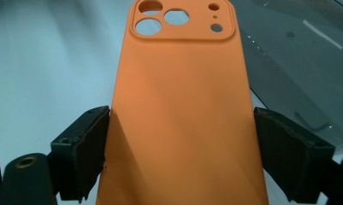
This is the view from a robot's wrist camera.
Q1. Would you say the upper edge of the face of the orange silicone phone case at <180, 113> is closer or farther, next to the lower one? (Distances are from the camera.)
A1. Farther.

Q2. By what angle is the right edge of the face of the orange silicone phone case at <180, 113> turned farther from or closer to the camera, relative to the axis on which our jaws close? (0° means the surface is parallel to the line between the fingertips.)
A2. Closer by 3 degrees.

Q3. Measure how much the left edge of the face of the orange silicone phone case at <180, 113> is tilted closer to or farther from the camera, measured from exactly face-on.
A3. Closer by 3 degrees.

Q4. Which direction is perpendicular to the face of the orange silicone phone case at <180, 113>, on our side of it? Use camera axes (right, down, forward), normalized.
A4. x=0.00, y=-0.41, z=-0.91

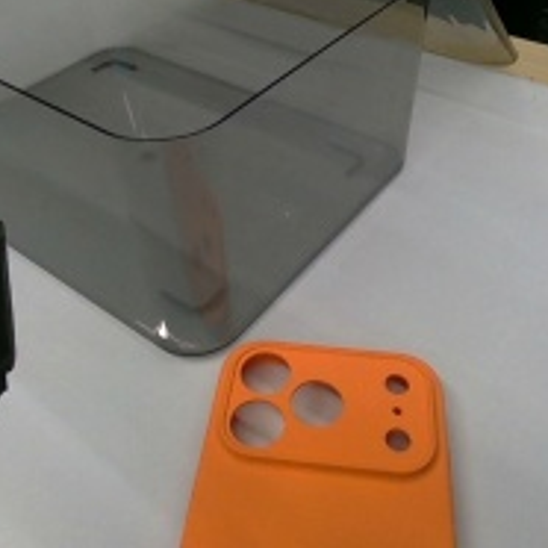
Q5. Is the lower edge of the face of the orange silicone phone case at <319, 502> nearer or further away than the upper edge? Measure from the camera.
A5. Nearer.

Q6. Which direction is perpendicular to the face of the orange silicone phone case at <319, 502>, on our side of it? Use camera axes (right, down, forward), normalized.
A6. x=-0.04, y=-0.66, z=-0.75

